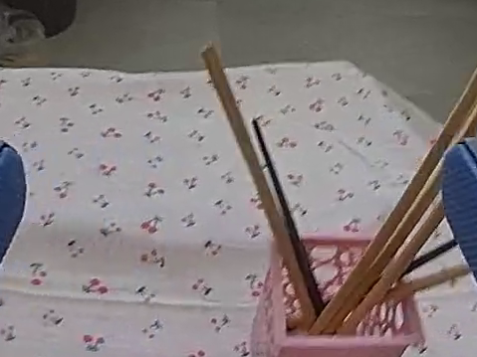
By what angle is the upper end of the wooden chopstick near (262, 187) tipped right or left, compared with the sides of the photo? Left by 22 degrees.
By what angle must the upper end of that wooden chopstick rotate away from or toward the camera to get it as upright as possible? Turn it toward the camera by 22 degrees.
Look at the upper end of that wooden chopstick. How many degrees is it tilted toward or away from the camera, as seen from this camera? Toward the camera by 21 degrees.
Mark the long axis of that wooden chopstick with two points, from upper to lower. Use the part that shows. (207, 46) and (318, 325)
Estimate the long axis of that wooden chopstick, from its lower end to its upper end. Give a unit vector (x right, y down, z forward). [-0.35, -0.88, -0.32]
